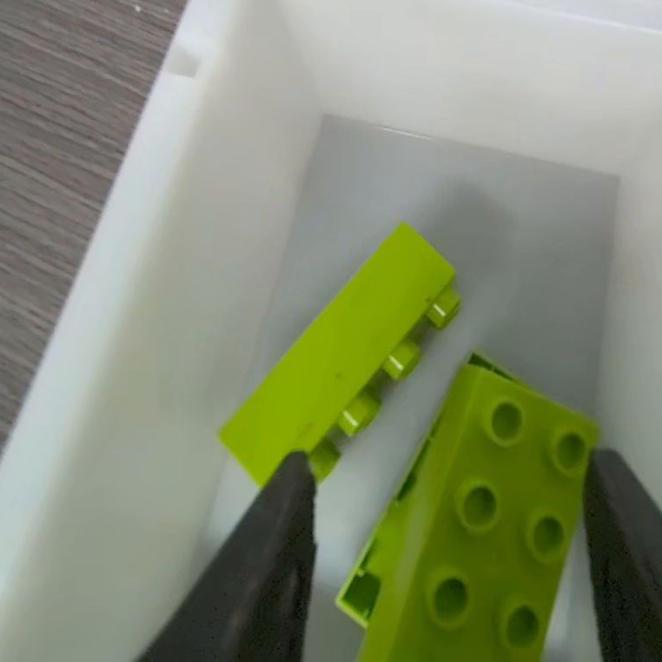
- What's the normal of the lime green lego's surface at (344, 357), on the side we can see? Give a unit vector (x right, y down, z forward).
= x=-0.21, y=-0.09, z=-0.97
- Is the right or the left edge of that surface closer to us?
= Right
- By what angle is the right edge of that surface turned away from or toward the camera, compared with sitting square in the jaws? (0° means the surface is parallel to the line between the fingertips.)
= 1 deg toward
